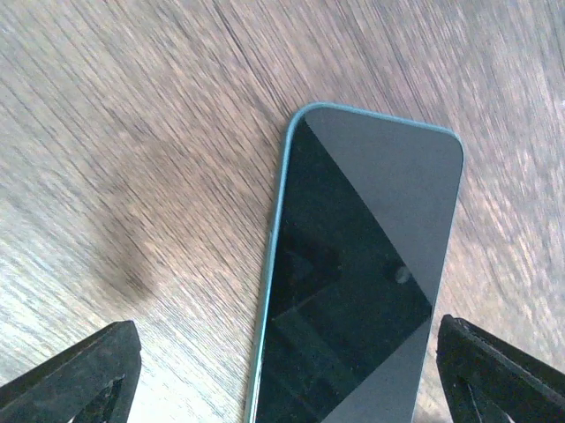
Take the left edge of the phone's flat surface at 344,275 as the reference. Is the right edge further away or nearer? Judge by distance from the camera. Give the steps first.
Normal (right, down, forward): (0.28, 0.18, -0.94)
Result: further away

